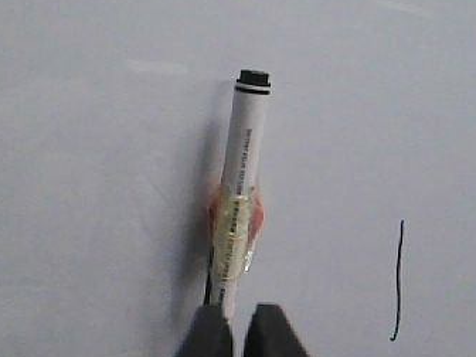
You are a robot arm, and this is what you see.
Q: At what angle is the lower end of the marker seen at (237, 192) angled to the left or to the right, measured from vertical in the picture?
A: 8 degrees left.
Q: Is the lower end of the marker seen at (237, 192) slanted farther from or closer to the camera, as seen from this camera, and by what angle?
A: 14 degrees farther.
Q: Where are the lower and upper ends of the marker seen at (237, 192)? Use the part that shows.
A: (219, 316) and (254, 70)
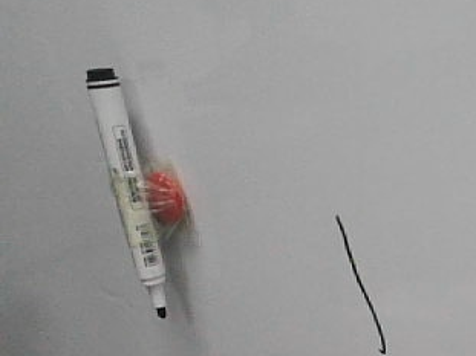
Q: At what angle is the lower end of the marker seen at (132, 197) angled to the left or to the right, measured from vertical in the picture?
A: 14 degrees right.
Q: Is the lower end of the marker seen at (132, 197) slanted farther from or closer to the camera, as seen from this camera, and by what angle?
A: 11 degrees farther.
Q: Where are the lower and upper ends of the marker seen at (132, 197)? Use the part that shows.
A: (163, 317) and (98, 68)
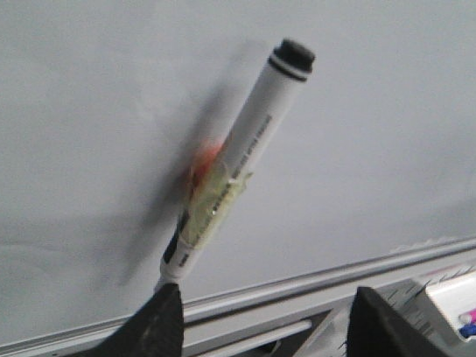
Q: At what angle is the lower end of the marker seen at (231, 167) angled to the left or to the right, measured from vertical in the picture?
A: 30 degrees left.
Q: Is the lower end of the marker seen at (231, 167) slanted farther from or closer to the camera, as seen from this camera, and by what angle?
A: 31 degrees farther.
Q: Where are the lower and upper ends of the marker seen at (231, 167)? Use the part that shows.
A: (162, 289) and (301, 45)
